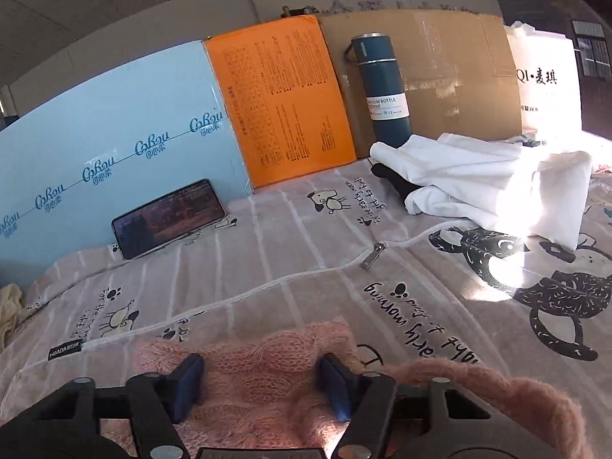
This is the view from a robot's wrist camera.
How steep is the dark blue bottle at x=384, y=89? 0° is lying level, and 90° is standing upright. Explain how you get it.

Ends: upper x=369, y=33; lower x=395, y=147
Axis, lower to upper (right, down, forward): x=-0.21, y=-0.88, z=-0.43
Up: x=-0.22, y=-0.88, z=-0.42
Result: 89 degrees

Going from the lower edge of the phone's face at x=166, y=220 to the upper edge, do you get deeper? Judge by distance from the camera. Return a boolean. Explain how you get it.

Normal (right, down, forward): x=0.21, y=-0.39, z=-0.89
Result: True

